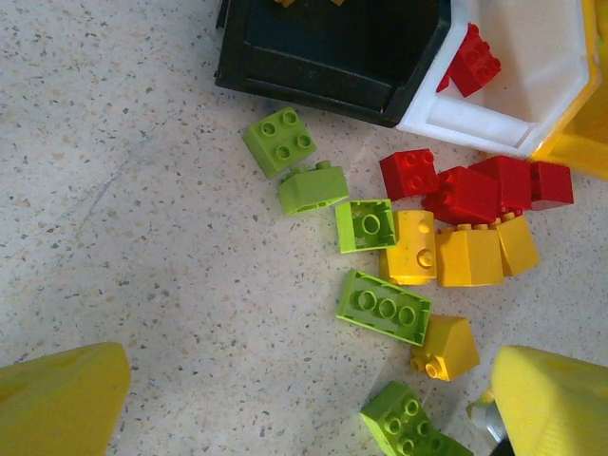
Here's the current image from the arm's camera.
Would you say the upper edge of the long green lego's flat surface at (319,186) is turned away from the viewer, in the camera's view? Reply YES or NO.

YES

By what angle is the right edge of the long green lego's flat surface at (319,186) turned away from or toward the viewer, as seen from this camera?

away by 24 degrees

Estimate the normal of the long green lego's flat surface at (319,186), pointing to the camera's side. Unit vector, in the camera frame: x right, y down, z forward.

[0.36, -0.14, -0.92]

